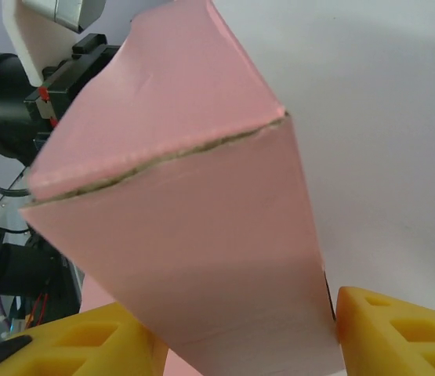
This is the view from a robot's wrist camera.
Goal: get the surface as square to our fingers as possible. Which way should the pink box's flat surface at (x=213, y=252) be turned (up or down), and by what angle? turn it up by 11°
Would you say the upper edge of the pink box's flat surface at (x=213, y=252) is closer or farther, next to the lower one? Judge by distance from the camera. closer
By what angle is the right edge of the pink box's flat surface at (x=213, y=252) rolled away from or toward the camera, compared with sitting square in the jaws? away from the camera by 12°
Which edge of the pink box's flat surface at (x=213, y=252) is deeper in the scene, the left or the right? the right edge
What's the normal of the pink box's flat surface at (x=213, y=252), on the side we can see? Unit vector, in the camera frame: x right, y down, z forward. x=0.11, y=0.58, z=-0.80
